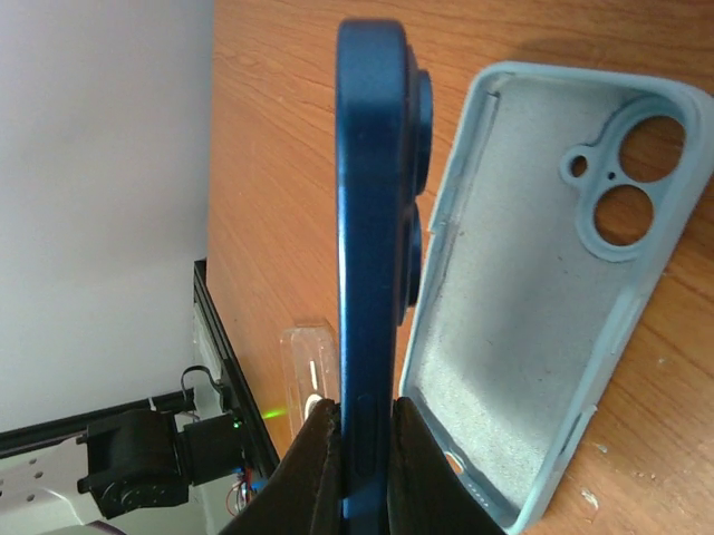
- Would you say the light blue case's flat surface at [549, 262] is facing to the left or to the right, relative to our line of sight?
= left
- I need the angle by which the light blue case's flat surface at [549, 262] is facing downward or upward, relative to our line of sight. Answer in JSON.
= {"direction": "down", "degrees": 7}
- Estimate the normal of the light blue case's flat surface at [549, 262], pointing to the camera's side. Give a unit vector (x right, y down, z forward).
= x=-0.87, y=0.10, z=-0.49
